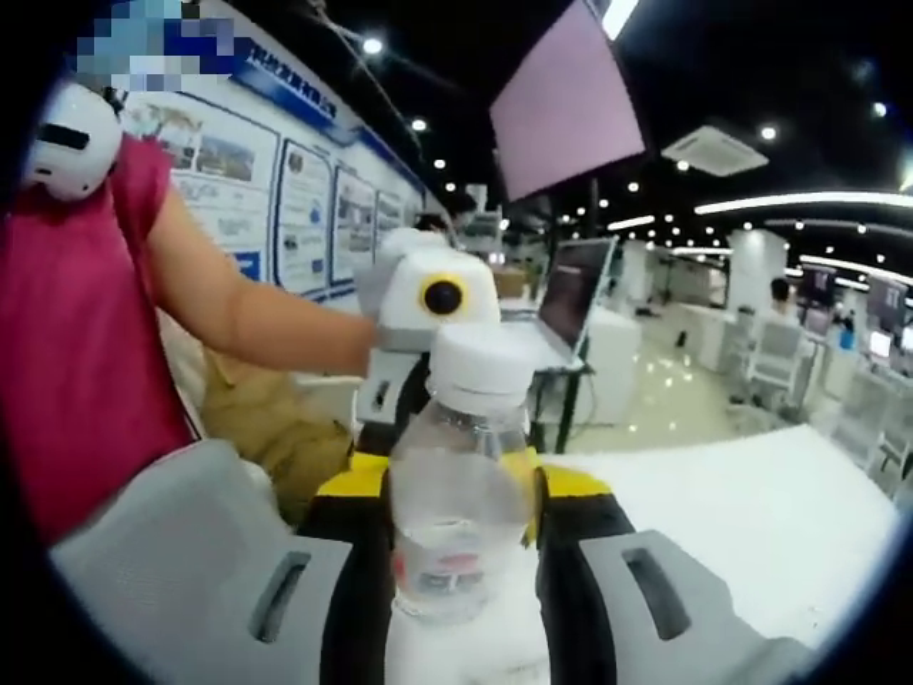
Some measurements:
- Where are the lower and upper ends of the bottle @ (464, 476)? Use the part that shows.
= (445, 625) and (481, 322)
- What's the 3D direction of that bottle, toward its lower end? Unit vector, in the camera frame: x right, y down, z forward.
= (-0.09, 0.99, 0.06)
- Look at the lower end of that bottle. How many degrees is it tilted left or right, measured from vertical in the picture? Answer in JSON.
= {"direction": "left", "degrees": 7}
